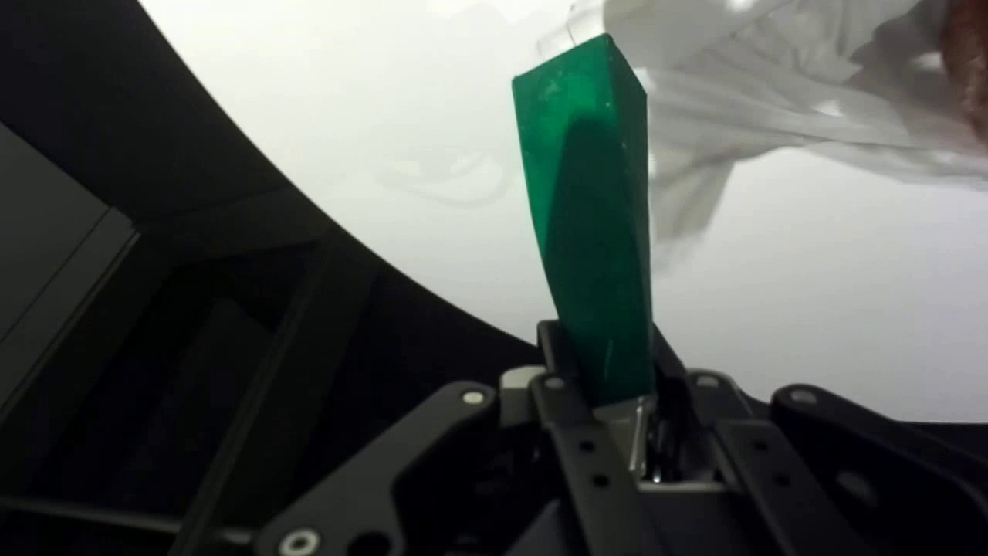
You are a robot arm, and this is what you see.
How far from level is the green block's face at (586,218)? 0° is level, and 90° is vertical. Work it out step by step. Normal (right, down, forward): [-0.52, 0.16, -0.84]
Up: [-0.21, 0.81, -0.55]
Result: 45°
